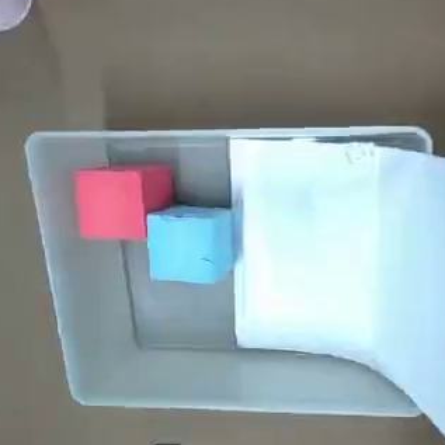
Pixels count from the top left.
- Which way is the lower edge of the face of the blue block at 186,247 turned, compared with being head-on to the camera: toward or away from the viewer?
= away
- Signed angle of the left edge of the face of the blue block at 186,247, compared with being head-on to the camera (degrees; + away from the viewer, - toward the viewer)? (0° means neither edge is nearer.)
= 23
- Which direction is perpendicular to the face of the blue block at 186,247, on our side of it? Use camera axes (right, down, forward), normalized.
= [-0.32, 0.17, -0.93]
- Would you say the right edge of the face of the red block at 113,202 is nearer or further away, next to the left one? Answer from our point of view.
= nearer
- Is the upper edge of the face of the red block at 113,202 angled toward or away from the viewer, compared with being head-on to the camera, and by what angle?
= 11° toward
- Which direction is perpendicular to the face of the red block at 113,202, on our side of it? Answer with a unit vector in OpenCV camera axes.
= [-0.33, 0.19, -0.93]
